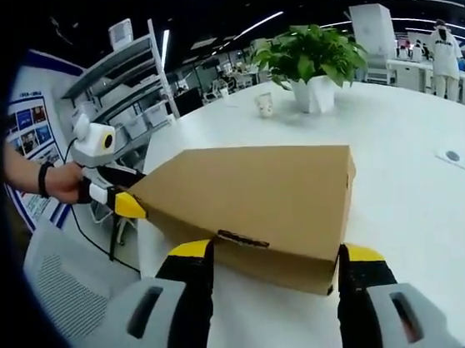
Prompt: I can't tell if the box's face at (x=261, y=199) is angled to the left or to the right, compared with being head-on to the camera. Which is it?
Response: left

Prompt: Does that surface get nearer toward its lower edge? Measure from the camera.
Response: yes

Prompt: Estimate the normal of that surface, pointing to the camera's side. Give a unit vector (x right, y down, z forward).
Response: x=-0.35, y=-0.80, z=-0.48

